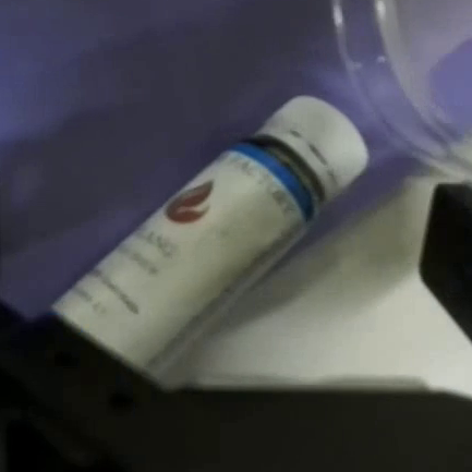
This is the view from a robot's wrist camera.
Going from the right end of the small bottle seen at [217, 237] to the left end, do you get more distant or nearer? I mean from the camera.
nearer

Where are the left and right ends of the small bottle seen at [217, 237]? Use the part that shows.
[88, 353] and [347, 119]

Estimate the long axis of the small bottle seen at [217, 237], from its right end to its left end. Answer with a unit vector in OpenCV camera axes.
[-0.69, 0.64, -0.34]

